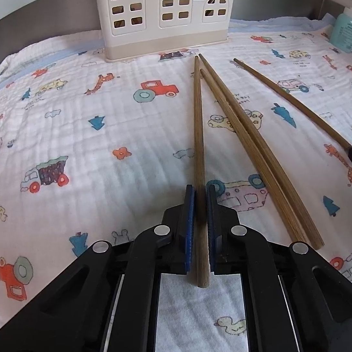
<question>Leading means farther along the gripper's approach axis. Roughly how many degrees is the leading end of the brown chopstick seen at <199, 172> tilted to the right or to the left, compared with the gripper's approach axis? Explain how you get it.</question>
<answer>Ends: upper <196, 56>; lower <203, 287>
Axis, lower to upper (right, down, forward): x=0.04, y=-0.88, z=0.47
Fingers: x=0.11, y=-0.43, z=0.90
Result: Left by 2°</answer>
